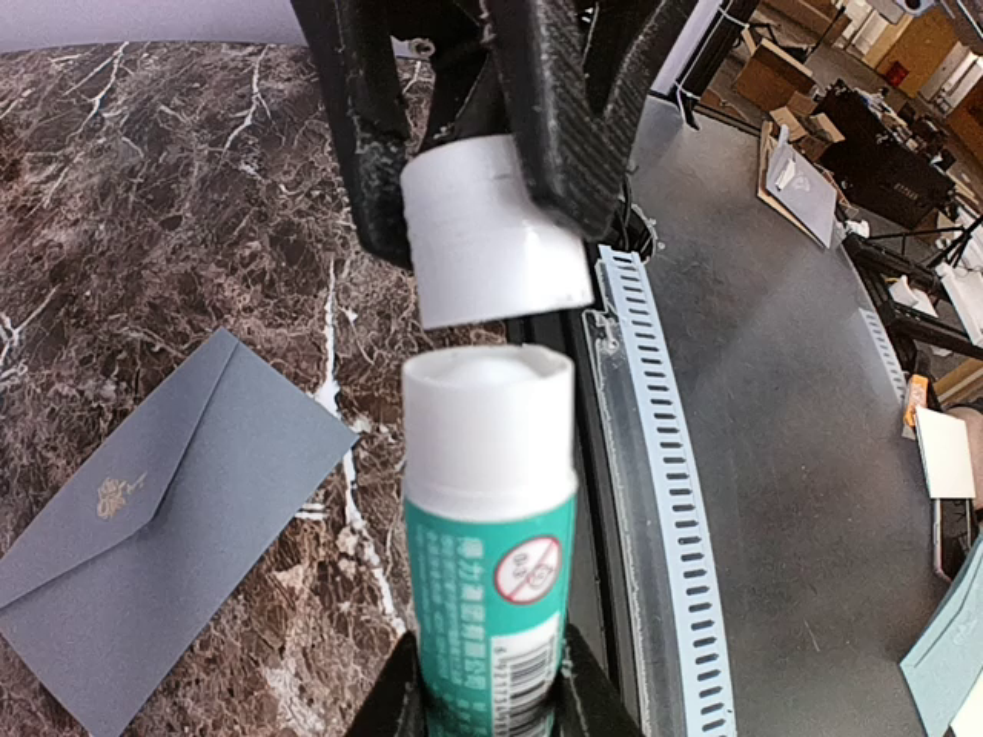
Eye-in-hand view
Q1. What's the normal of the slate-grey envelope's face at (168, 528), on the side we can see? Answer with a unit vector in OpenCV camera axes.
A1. x=0.29, y=-0.49, z=-0.82

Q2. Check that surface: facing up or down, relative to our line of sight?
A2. Up

